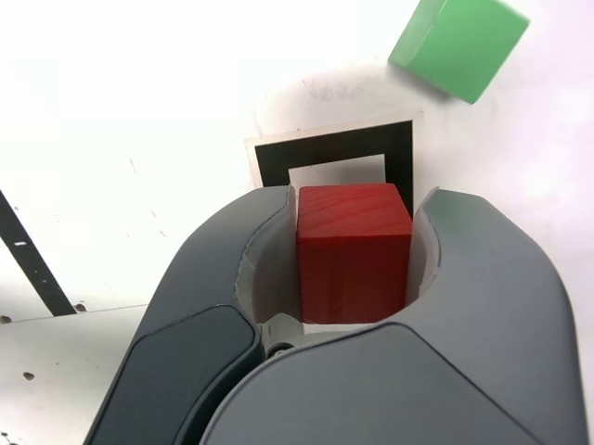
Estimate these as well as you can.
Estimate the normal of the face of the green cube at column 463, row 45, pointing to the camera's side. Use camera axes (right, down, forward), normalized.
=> (0.02, 0.49, -0.87)
